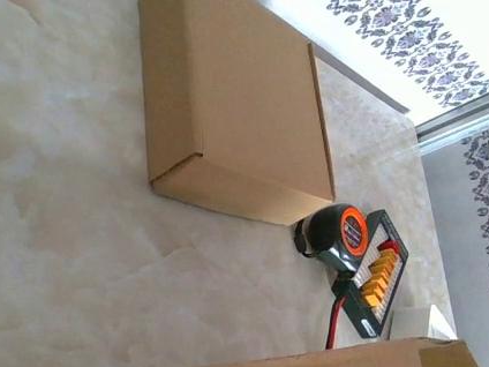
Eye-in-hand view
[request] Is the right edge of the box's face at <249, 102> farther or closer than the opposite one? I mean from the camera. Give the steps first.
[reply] Normal (right, down, forward): (0.72, -0.35, -0.60)
Result: Farther
